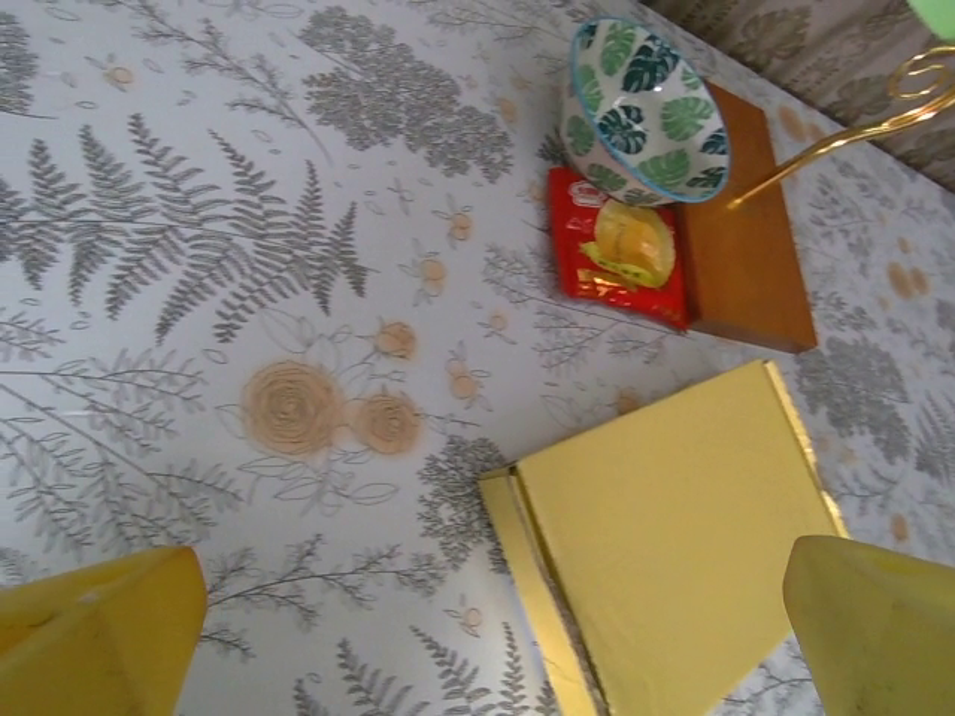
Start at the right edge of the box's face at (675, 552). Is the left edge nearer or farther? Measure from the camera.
nearer

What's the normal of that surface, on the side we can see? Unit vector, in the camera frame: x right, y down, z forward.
x=0.46, y=-0.31, z=-0.83

